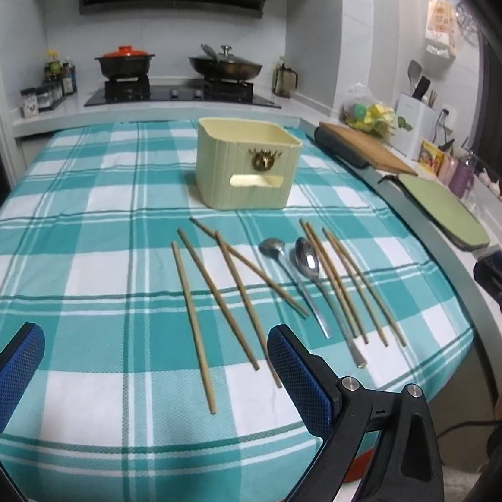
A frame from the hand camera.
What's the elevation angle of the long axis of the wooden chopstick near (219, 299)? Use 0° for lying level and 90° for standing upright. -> 1 deg
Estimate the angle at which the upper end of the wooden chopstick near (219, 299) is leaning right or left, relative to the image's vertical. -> 29 deg left
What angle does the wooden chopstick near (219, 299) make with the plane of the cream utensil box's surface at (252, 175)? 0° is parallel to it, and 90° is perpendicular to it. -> 77 deg
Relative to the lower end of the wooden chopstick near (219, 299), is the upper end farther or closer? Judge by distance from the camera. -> farther
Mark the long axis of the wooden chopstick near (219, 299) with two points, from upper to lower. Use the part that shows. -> (178, 228) and (257, 369)
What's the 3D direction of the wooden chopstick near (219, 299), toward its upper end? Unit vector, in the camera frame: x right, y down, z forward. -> (-0.52, -0.64, 0.57)
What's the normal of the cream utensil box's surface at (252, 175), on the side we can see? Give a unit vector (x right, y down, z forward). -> (0.31, 0.69, -0.65)
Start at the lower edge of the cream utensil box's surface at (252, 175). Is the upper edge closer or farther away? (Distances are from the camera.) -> closer
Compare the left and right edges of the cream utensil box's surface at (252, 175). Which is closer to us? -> left
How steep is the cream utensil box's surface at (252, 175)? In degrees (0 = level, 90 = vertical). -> 89 deg
